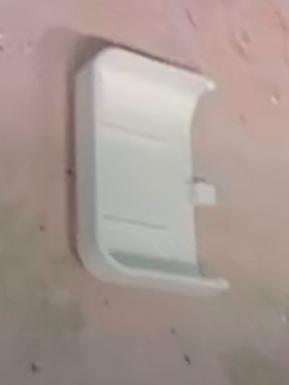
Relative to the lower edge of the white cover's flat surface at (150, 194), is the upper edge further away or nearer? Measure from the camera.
Further away.
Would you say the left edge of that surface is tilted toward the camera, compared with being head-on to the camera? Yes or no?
Yes.
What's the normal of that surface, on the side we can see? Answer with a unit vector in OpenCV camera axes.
x=0.64, y=-0.27, z=-0.72
